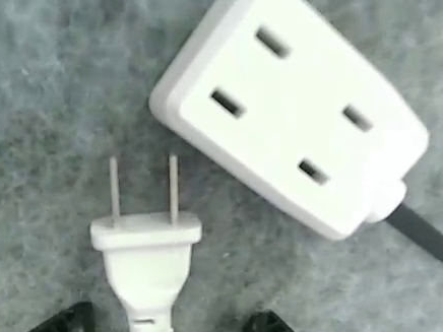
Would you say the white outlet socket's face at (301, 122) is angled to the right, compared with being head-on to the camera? Yes.
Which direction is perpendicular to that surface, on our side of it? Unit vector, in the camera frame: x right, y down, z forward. (0.30, 0.21, -0.93)
